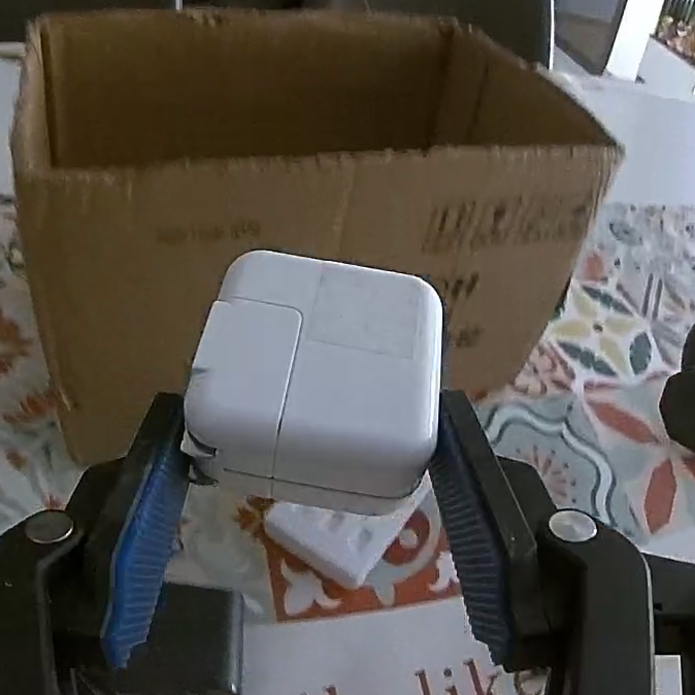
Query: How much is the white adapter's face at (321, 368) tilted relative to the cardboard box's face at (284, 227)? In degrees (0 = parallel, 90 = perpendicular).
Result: 82°
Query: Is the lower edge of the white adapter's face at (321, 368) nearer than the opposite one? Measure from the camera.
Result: yes
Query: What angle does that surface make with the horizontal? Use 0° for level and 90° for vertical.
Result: 10°
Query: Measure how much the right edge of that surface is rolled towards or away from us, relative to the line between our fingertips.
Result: away by 4°
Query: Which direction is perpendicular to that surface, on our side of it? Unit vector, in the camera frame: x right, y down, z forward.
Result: x=0.14, y=-0.54, z=-0.83
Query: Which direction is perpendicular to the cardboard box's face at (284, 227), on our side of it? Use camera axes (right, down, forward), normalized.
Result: x=0.34, y=0.74, z=-0.58
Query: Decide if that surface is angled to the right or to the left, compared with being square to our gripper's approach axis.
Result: right
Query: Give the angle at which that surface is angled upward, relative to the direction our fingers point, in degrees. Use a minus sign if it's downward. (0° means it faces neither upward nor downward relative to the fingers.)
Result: -26
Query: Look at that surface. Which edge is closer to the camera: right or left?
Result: left
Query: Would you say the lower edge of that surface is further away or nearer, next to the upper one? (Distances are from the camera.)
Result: further away
